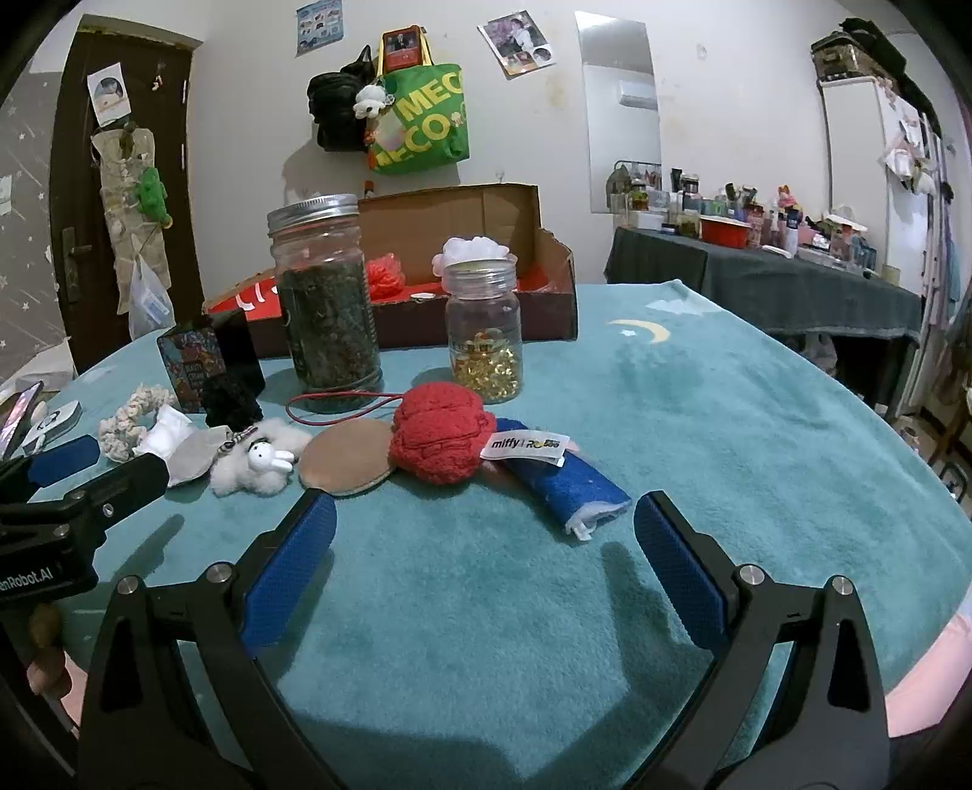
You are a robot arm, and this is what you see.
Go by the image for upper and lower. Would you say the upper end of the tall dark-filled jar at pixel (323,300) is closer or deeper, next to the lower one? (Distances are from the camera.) closer
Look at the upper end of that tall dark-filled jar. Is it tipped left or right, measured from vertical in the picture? left
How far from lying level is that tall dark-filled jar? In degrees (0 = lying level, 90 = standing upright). 89 degrees
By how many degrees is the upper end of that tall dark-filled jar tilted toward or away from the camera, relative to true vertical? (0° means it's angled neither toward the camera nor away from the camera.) 1 degree away
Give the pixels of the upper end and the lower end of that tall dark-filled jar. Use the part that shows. (309,198) and (344,400)
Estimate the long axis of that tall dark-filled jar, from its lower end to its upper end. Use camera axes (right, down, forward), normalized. (-0.06, -0.89, -0.45)
